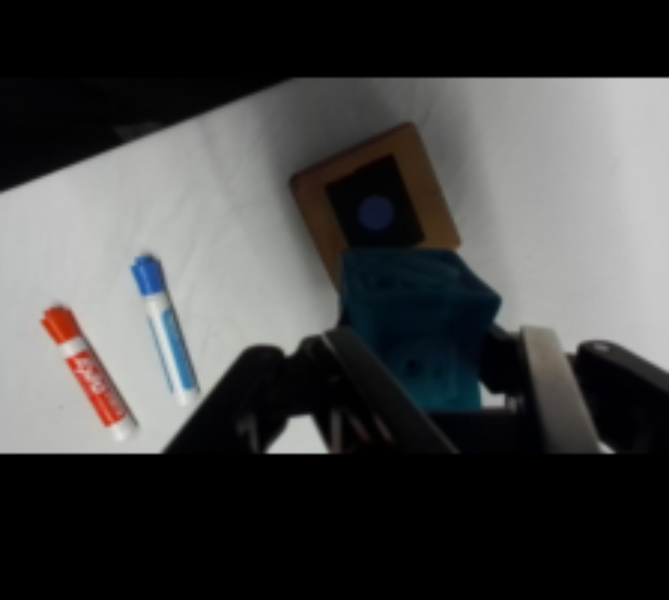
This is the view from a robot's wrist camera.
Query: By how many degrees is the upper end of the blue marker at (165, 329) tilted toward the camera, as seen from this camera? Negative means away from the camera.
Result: 12
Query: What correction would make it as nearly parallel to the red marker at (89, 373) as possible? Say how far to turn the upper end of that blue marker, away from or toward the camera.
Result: turn it away from the camera by 8 degrees
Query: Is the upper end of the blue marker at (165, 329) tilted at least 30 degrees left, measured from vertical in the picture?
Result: nope
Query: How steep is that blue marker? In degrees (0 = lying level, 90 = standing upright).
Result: 0 degrees
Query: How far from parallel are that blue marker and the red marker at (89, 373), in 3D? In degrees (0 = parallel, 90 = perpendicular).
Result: 13 degrees
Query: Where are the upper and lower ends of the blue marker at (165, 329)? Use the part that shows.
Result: (142, 254) and (188, 403)
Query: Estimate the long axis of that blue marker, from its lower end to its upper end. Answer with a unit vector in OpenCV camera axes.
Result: x=-0.21, y=-0.95, z=-0.25
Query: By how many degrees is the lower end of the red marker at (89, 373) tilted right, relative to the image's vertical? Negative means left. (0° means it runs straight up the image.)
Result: 31
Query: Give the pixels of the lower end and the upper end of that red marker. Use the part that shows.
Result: (128, 436) and (50, 308)
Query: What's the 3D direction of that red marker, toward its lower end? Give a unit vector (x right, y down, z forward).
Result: x=0.43, y=0.88, z=0.21
